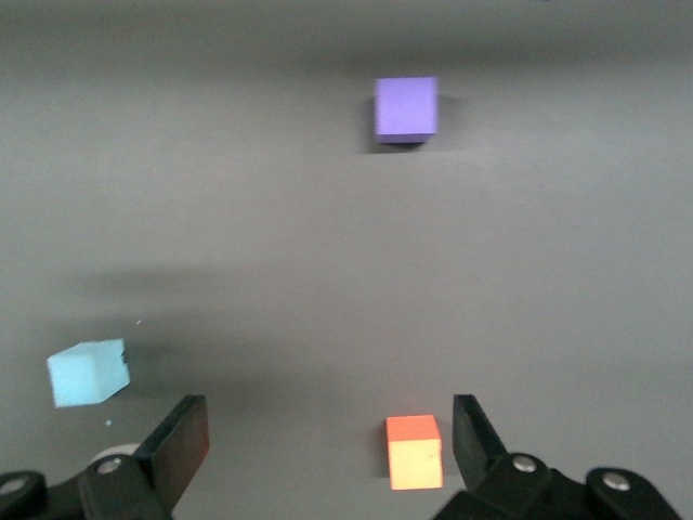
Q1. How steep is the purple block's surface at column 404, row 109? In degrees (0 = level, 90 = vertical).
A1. 0°

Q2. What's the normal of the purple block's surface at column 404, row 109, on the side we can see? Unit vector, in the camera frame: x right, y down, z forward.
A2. [-0.04, 0.11, -0.99]

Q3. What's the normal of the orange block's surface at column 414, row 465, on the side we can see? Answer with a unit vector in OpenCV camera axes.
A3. [-0.04, 0.06, -1.00]

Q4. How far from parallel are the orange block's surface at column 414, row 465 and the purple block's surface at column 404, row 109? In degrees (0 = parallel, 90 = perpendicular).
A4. 3°

